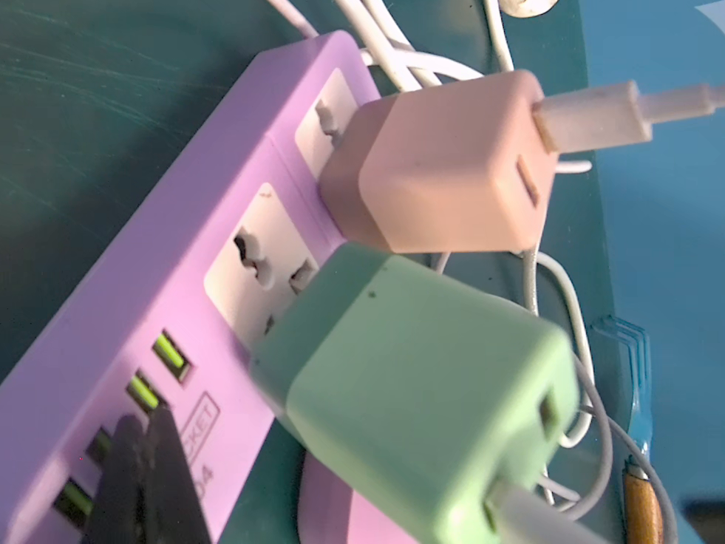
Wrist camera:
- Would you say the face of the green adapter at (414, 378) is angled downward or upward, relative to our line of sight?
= up
